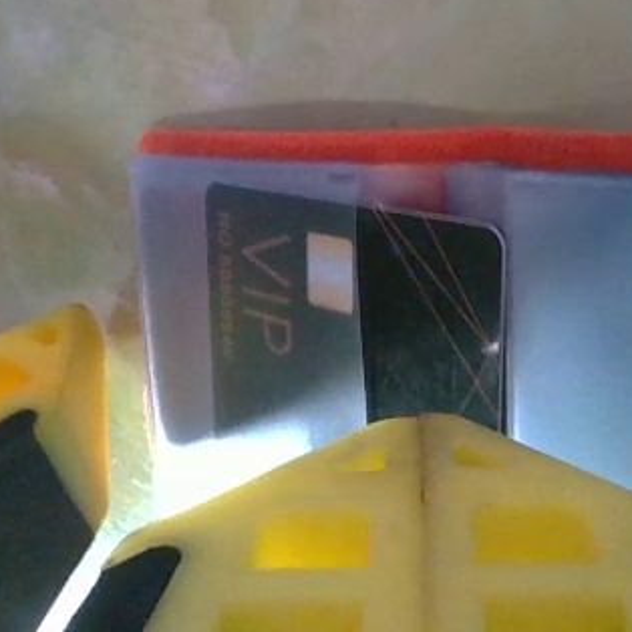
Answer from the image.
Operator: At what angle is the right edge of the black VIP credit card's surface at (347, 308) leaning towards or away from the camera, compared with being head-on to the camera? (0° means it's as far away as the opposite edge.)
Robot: towards the camera by 40 degrees
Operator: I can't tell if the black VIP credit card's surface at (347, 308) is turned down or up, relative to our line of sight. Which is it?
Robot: down
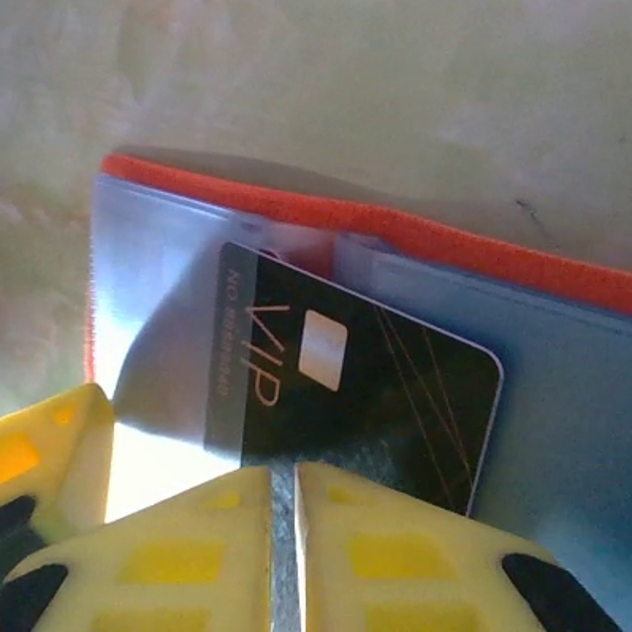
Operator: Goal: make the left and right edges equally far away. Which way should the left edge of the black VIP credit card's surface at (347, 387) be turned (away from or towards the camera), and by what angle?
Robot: turn it towards the camera by 36 degrees
